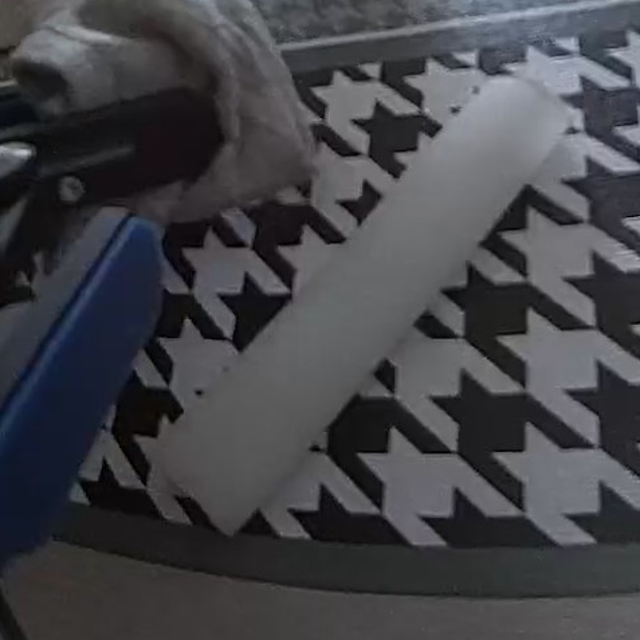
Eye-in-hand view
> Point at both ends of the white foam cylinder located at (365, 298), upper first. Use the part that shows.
(538, 83) and (189, 503)
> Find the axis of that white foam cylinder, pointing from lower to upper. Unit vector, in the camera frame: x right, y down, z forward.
[0.64, -0.76, 0.11]
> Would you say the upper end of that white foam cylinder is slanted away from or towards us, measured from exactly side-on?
away from us
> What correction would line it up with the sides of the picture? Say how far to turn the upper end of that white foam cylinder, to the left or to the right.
turn it to the left by 40 degrees
